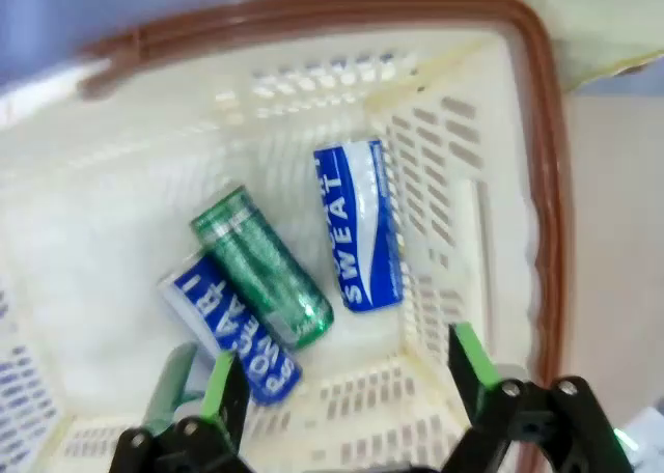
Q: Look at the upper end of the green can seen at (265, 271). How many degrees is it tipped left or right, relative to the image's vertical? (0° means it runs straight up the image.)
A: 36 deg left.
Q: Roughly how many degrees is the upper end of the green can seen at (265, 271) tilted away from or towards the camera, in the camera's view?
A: 14 deg towards.
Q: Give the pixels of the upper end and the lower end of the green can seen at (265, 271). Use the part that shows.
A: (216, 201) and (316, 340)
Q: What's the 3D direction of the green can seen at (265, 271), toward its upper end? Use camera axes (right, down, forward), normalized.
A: [-0.53, -0.81, -0.25]
